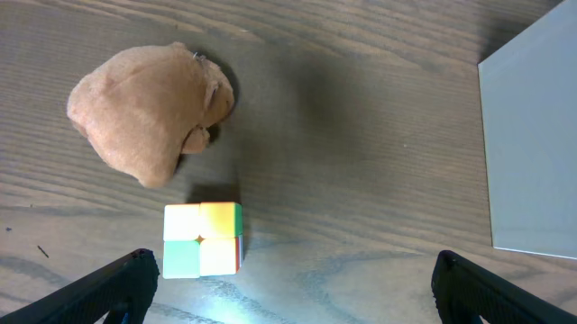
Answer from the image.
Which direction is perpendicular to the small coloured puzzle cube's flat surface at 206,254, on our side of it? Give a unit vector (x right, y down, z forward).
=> [0.06, -0.22, -0.97]
